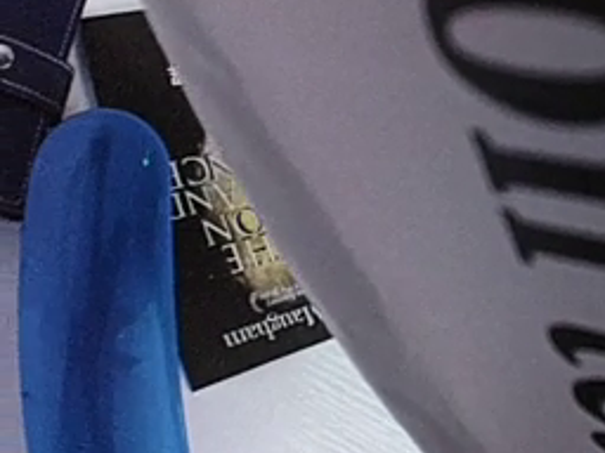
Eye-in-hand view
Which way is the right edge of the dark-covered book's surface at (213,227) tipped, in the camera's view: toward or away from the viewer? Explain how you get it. Normal (right, down, forward): x=0.34, y=-0.33, z=-0.88
Result: away
